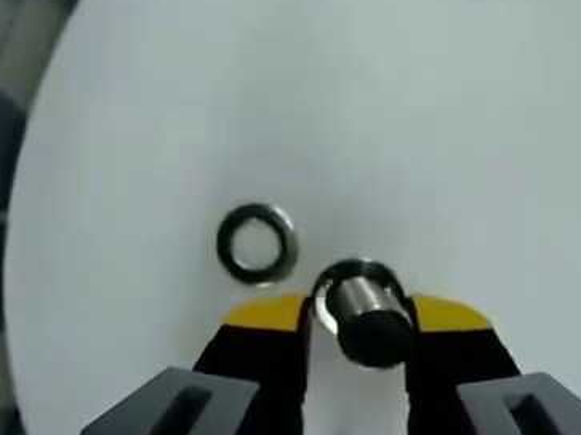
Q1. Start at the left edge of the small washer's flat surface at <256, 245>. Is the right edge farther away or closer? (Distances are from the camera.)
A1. Closer

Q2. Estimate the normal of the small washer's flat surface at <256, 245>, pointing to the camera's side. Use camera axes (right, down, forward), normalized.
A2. (-0.11, -0.03, -0.99)

